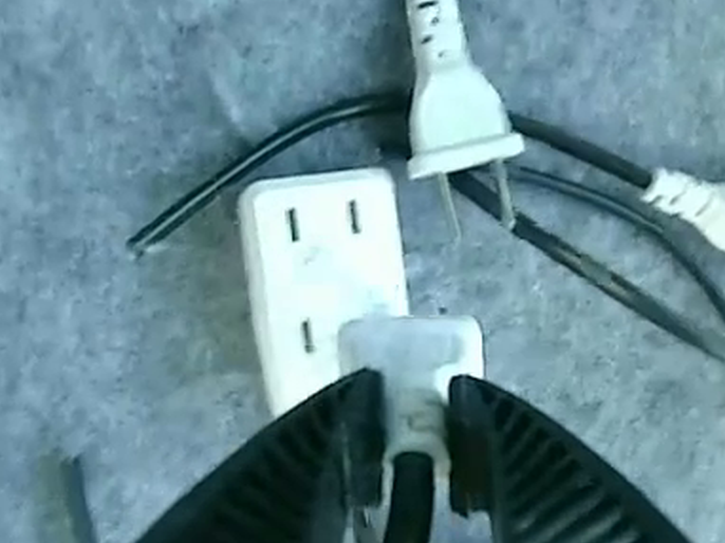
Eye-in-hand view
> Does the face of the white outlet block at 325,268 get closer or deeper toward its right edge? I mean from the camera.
Deeper.
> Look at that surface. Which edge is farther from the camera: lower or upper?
The lower edge.
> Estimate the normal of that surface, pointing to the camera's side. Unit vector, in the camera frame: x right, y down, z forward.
(0.21, 0.16, -0.96)
